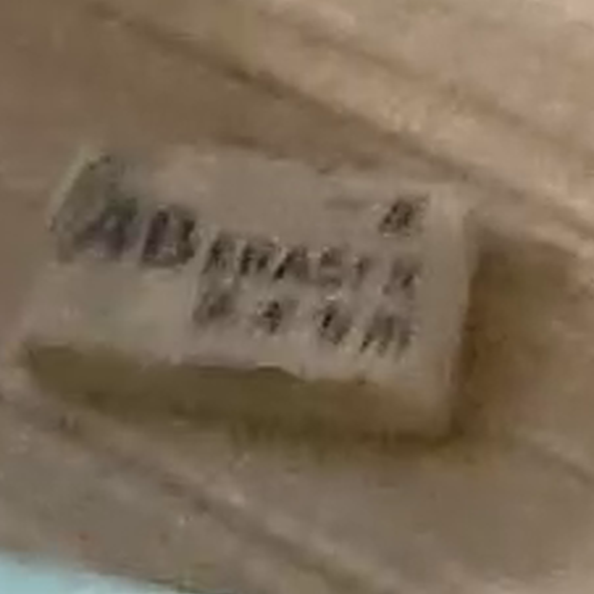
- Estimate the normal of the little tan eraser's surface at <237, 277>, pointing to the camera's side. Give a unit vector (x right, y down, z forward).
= x=0.01, y=-0.51, z=-0.86
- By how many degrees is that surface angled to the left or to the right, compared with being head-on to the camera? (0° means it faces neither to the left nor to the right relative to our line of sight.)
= 1 deg left
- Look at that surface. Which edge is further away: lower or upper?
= upper
